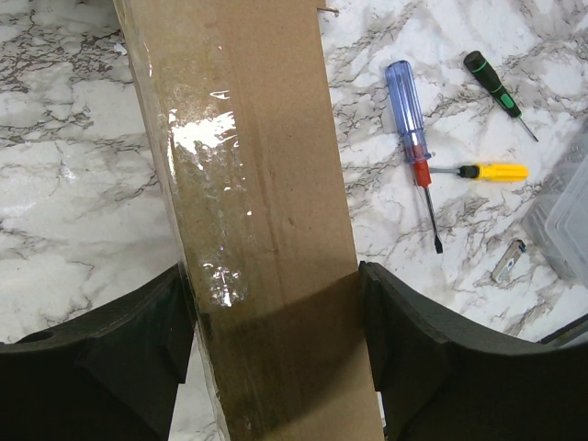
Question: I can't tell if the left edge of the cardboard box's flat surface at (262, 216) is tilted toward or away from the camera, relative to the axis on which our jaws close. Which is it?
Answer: Toward

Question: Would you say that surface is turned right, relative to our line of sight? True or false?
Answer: True

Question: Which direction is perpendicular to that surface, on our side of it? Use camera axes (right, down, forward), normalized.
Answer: (0.35, 0.06, -0.94)

